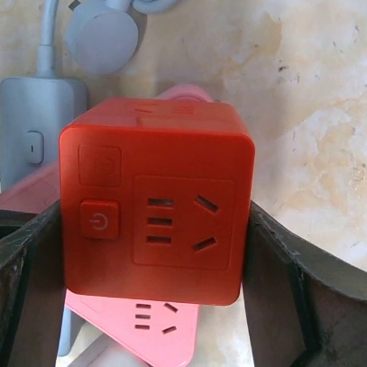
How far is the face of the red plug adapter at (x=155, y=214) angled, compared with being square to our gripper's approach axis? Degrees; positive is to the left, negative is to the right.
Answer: 4
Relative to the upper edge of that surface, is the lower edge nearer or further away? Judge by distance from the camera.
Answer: further away
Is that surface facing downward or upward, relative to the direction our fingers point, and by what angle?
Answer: 35 deg upward
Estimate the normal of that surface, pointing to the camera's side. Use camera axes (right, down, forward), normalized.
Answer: [-0.01, 0.32, -0.95]
